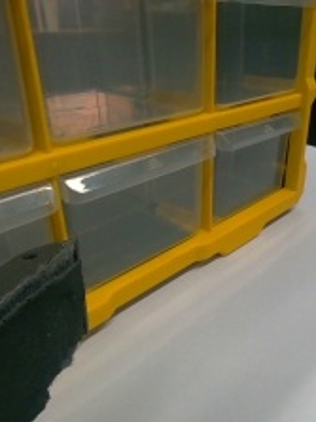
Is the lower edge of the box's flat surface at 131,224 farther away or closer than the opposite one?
farther away
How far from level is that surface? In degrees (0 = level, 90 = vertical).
90°
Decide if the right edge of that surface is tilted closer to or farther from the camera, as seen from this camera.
farther from the camera
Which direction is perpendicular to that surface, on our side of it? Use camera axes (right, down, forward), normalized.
[0.68, 0.32, -0.66]
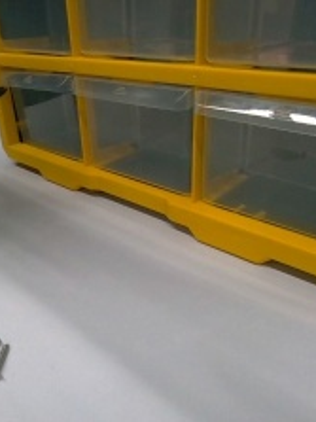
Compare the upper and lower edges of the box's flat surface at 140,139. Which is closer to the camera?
the upper edge
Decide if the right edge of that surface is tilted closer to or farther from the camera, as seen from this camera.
closer to the camera
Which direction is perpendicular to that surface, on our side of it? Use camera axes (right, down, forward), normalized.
[-0.64, 0.40, -0.66]
